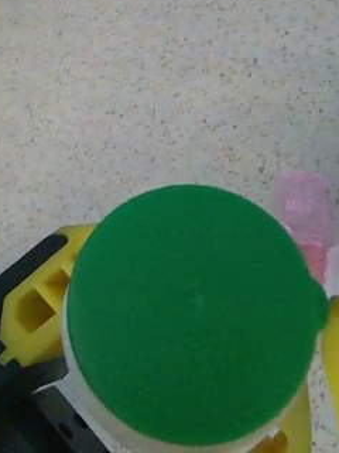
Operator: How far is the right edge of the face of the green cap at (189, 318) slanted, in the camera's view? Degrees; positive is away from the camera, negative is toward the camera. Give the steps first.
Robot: Normal (right, down, forward): x=-0.03, y=-0.35, z=-0.94
Result: 0
